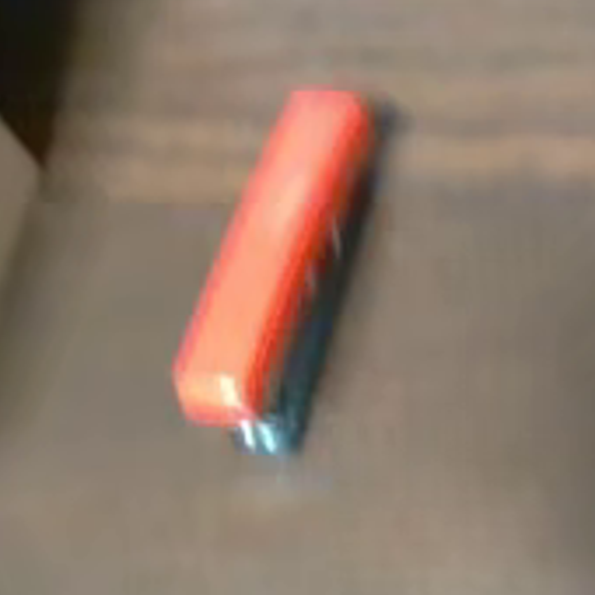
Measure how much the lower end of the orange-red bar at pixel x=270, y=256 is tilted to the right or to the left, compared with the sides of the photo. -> 22° left.
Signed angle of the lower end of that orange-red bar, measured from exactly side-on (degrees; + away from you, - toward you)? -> -31
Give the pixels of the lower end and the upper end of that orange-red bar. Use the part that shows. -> x=204, y=424 and x=337, y=87
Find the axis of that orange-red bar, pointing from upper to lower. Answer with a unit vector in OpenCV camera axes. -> [-0.30, 0.82, -0.49]
